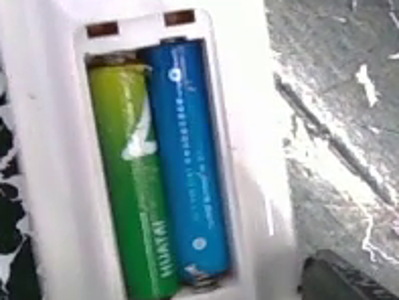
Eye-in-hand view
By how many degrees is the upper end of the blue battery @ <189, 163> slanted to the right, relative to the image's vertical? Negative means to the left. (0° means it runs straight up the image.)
-9

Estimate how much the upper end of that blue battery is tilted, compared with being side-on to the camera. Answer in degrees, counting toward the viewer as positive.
12

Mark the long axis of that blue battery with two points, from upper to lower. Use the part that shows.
<169, 41> and <209, 285>

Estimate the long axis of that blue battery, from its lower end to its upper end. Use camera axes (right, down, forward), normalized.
x=-0.16, y=-0.97, z=-0.20

